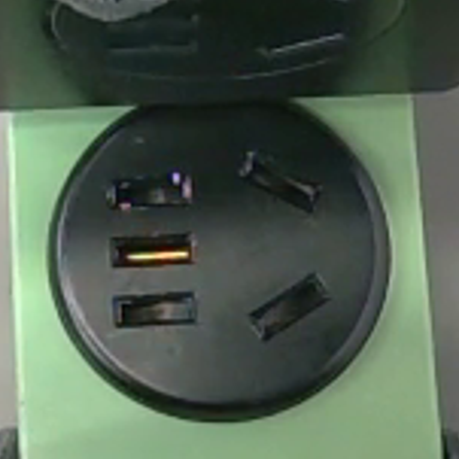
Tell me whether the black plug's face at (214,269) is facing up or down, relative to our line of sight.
Up
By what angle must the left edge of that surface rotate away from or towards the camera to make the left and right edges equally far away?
Turn it 1 deg towards the camera
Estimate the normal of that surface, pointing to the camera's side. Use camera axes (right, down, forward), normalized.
[0.00, -0.18, -0.98]
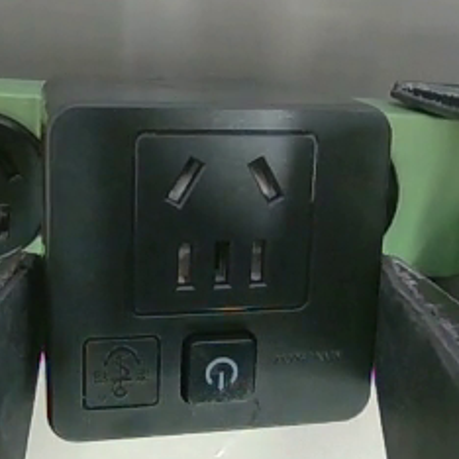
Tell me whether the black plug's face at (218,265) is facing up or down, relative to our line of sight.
Down
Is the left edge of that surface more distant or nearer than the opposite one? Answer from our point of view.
Nearer
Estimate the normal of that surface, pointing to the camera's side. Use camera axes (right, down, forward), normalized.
[0.24, 0.28, -0.93]
